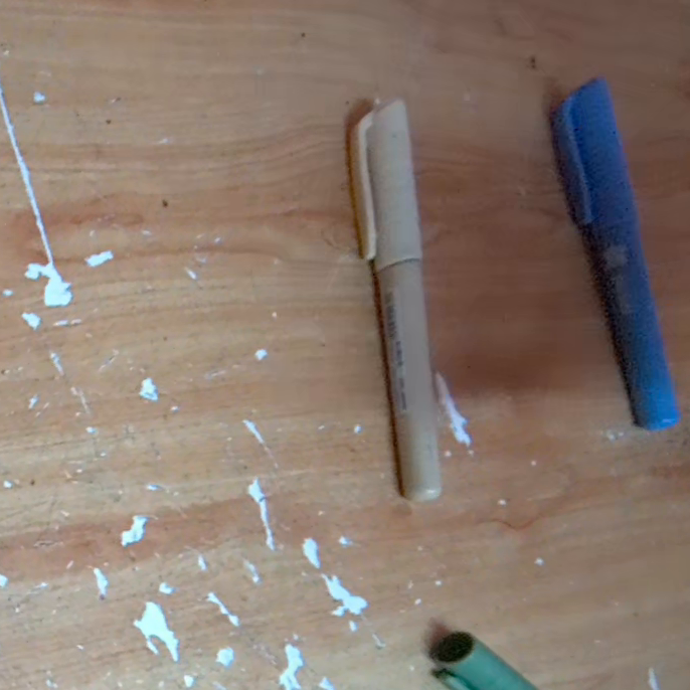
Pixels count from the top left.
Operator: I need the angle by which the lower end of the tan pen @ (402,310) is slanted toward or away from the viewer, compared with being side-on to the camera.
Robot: Toward the viewer by 13°.
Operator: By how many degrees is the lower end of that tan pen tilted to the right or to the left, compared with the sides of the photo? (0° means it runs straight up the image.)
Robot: To the right by 7°.
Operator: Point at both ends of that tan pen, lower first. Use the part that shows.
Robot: (426,500) and (376,107)
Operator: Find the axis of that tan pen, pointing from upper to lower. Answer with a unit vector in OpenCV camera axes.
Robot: (0.18, 0.96, -0.20)
